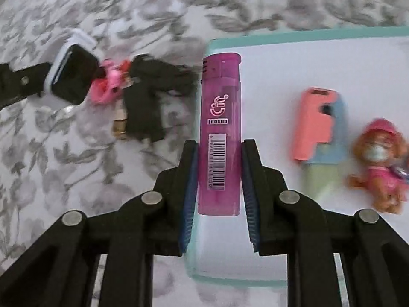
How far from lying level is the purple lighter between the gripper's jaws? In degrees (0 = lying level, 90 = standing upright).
13 deg
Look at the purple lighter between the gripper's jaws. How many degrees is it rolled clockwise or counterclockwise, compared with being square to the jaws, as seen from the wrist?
2 deg CW
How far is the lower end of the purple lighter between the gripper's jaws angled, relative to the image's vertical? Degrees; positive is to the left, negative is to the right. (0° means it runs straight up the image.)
2
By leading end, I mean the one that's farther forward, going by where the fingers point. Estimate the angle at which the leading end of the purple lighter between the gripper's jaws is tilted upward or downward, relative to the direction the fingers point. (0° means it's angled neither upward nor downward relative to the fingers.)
56 deg up
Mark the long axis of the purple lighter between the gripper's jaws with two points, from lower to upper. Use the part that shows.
<217, 215> and <222, 52>
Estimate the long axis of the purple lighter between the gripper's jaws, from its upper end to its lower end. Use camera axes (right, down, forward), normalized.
[-0.05, 1.00, -0.05]
